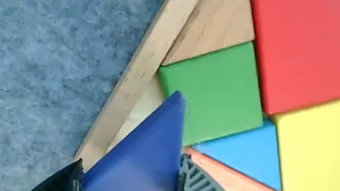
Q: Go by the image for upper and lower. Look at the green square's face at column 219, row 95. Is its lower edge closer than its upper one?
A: No
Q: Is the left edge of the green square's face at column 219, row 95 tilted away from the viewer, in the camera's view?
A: No
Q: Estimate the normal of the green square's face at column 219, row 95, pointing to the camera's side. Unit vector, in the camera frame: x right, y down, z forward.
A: [0.18, 0.28, -0.94]
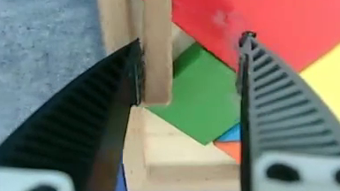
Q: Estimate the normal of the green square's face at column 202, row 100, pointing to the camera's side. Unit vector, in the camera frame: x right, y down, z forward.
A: [0.01, 0.69, -0.72]
